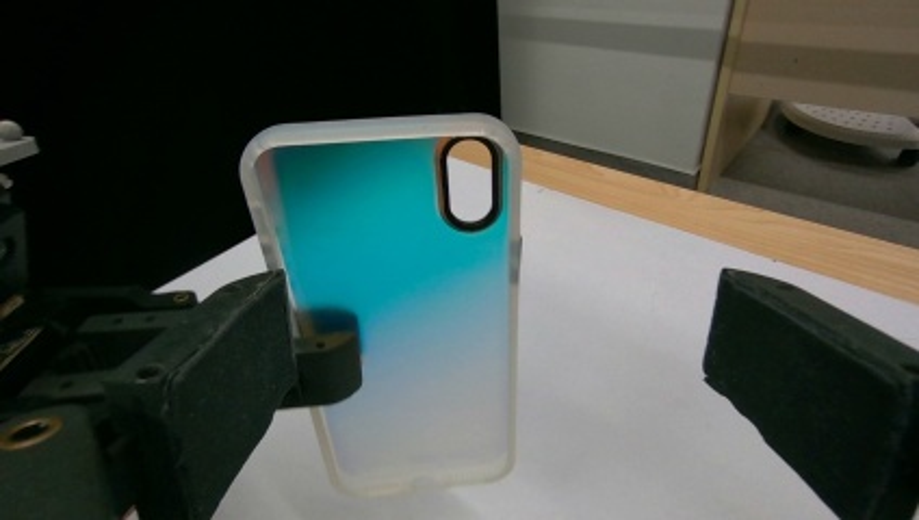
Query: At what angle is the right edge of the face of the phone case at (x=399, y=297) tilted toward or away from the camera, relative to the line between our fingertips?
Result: 4° away
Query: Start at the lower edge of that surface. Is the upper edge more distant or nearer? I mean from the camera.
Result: nearer
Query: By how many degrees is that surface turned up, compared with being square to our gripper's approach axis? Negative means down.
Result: -10
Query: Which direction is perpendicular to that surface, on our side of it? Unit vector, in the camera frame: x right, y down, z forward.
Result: [0.07, 0.47, -0.88]
